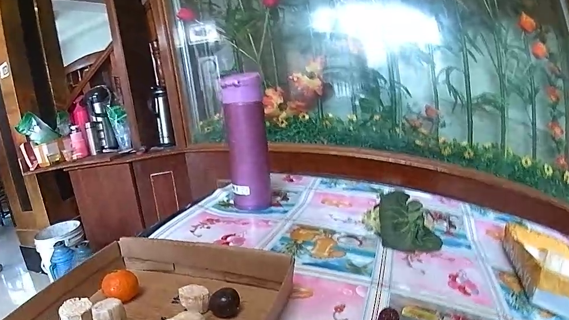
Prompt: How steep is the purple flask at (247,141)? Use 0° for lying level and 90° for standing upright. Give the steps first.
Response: Ends: upper (240,73); lower (251,210)
Axis, lower to upper (right, down, forward): [-0.01, -0.99, -0.16]
Up: [-0.01, -0.98, -0.17]
Result: 89 deg

